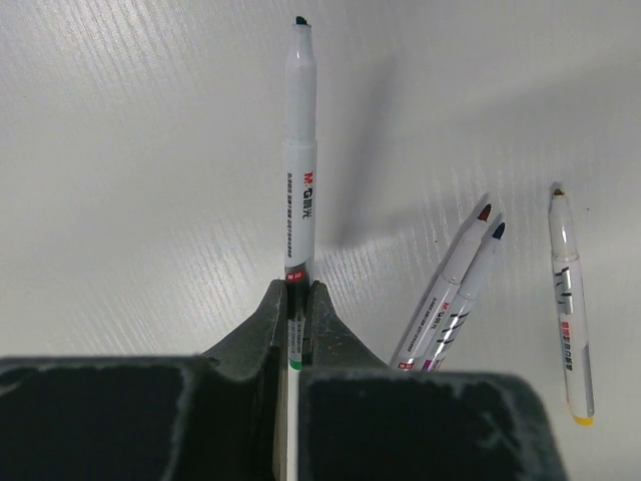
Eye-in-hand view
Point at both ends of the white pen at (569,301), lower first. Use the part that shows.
(584,424) and (556,188)

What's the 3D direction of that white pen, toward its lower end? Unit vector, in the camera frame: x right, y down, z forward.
x=0.31, y=0.89, z=0.32

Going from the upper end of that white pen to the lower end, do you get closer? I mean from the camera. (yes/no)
No.

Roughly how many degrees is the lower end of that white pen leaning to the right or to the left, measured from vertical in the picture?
Right by 7°.

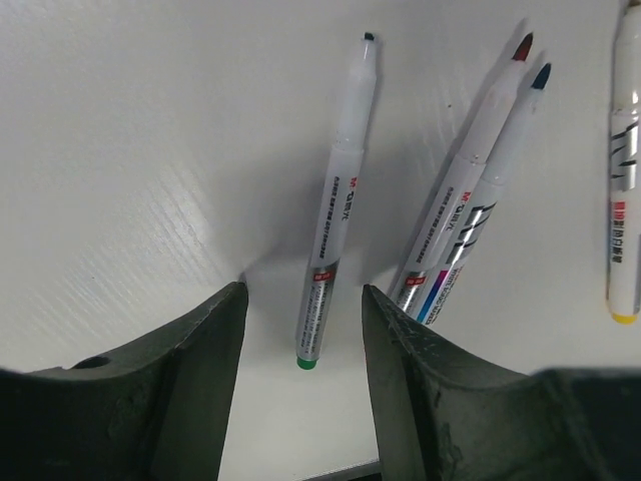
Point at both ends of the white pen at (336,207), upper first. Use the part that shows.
(372,33) and (302,368)

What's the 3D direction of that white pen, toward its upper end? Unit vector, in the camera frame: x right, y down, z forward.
x=0.17, y=-0.85, z=-0.50

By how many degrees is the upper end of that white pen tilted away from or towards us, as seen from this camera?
Towards by 30°.

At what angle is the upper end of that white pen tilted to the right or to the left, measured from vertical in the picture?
Right by 12°.

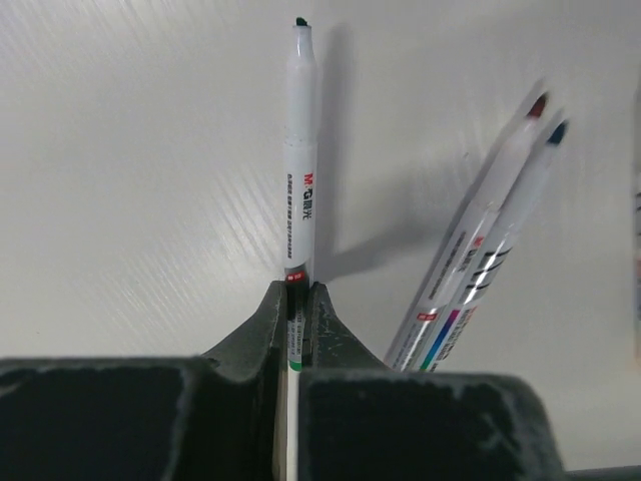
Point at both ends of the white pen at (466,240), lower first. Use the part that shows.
(394,369) and (546,94)

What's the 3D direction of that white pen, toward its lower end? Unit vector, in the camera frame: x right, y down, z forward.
x=-0.27, y=0.82, z=0.51

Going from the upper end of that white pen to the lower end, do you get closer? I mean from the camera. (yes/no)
No.

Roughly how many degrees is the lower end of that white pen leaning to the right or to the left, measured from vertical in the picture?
Left by 29°.

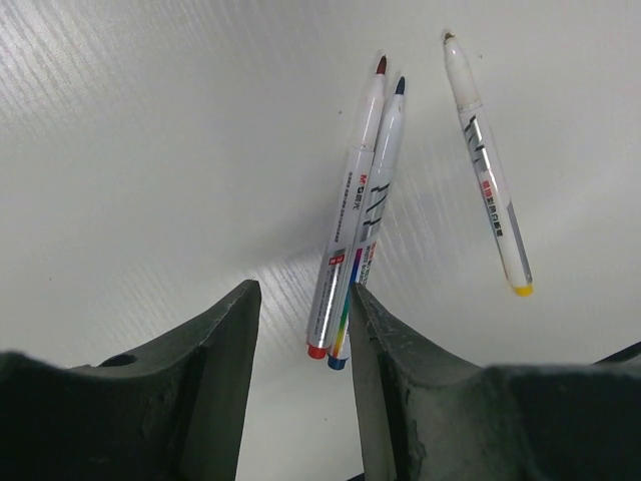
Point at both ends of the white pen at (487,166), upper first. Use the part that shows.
(446,33) and (525,295)

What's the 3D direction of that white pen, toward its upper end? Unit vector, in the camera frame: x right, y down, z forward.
x=-0.42, y=-0.84, z=-0.34

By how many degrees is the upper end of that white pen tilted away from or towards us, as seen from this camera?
Towards by 21°.

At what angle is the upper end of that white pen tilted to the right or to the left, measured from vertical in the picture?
Left by 17°.

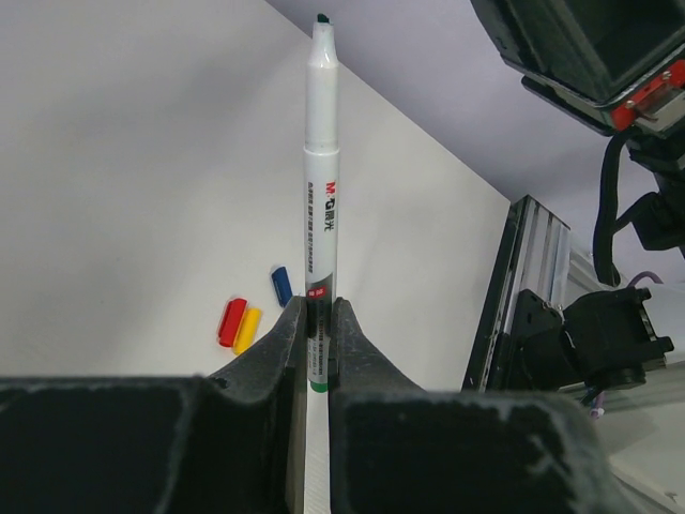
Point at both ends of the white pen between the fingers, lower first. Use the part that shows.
(319,391) and (322,14)

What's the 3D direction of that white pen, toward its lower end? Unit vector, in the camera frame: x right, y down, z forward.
x=-0.04, y=0.83, z=0.56

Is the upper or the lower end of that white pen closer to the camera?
Upper.

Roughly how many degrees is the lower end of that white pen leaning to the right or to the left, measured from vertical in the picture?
Left by 1°.

